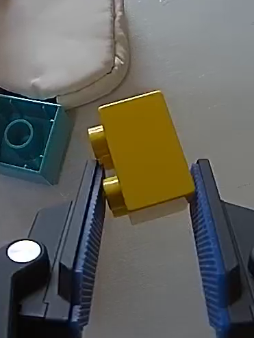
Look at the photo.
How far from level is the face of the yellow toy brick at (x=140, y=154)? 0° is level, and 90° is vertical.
5 degrees
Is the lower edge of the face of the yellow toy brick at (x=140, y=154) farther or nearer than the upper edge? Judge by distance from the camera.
nearer
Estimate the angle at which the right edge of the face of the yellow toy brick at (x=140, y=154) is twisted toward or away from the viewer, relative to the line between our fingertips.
0 degrees
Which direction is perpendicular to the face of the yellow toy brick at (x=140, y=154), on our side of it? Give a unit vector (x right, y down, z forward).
[-0.04, -0.24, -0.97]
